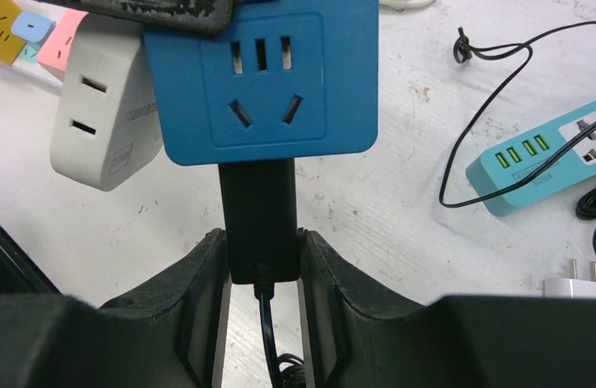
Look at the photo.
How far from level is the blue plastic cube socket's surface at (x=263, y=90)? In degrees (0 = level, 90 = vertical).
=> 40 degrees.
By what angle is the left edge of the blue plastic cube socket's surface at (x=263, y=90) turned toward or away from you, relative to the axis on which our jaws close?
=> Away by 2 degrees.
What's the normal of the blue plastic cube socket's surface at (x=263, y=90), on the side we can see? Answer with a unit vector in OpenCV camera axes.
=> (0.04, 0.39, -0.92)
